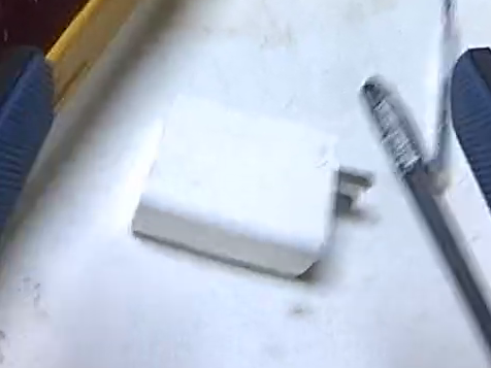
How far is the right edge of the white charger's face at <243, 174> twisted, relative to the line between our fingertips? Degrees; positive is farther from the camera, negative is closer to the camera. 11
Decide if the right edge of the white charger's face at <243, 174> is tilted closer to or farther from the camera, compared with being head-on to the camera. Farther.
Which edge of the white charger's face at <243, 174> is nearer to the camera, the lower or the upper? Lower.
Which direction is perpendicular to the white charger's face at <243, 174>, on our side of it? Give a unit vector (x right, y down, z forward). x=0.20, y=-0.42, z=-0.89
